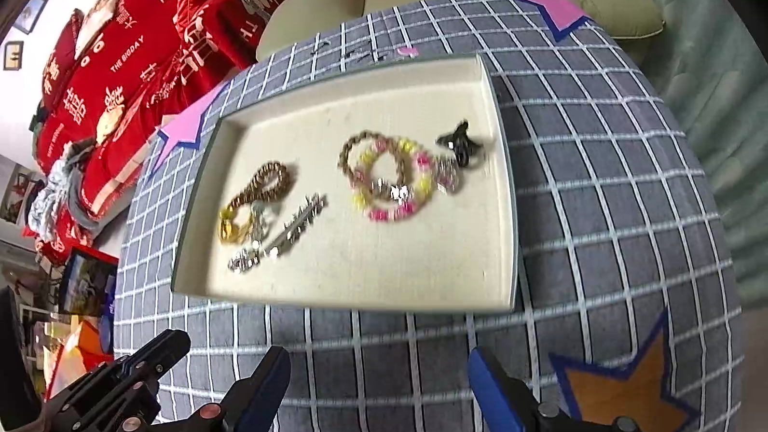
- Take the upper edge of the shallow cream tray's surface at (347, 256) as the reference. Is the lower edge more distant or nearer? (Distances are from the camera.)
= nearer
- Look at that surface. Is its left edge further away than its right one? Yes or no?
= yes
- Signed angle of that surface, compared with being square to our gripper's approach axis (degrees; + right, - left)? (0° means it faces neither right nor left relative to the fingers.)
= -20
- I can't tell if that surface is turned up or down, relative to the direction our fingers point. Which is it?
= up
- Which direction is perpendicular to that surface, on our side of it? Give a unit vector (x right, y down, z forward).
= (-0.29, -0.39, -0.88)
